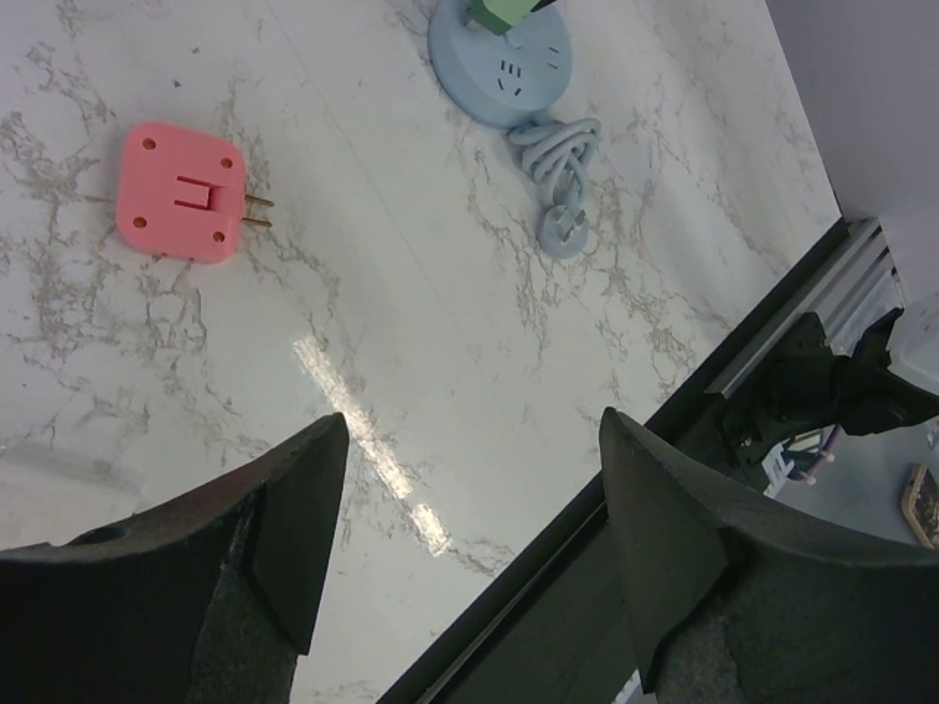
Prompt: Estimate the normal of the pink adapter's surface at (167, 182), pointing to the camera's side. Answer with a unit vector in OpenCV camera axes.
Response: (0.53, -0.04, -0.85)

